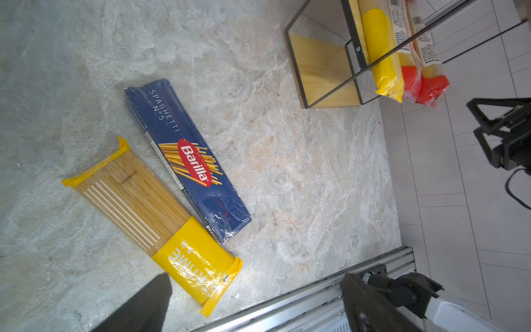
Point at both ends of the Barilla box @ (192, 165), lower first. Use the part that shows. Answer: (234, 235) and (141, 81)
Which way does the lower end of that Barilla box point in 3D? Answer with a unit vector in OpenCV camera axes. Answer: (0.49, 0.86, 0.14)
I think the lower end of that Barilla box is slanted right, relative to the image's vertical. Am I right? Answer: Yes
